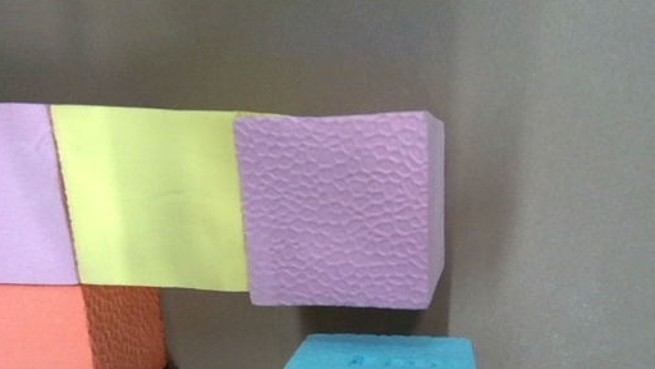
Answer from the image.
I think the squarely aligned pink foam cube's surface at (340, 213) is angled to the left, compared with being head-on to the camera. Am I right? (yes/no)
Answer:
Yes.
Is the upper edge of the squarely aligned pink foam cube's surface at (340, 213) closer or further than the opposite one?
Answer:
Closer.
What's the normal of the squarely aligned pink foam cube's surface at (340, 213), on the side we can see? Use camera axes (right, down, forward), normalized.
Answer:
[-0.28, 0.09, -0.96]
